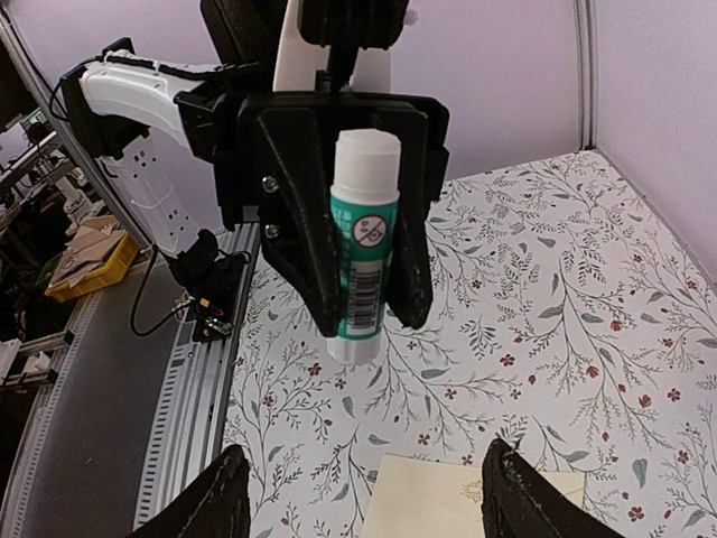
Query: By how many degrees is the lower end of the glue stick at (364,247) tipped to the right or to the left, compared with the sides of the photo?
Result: to the left by 3 deg
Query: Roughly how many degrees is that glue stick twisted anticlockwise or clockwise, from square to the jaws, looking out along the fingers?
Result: clockwise by 4 deg
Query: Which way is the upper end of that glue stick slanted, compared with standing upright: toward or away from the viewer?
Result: away from the viewer
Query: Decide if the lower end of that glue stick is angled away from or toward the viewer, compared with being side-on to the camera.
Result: away from the viewer
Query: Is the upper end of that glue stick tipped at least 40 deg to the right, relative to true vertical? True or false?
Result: false
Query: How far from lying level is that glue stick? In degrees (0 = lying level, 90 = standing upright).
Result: 65 deg
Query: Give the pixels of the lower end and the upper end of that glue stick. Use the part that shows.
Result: (358,364) and (370,129)
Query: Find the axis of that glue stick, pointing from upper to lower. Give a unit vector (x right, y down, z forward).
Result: x=-0.04, y=0.88, z=0.48
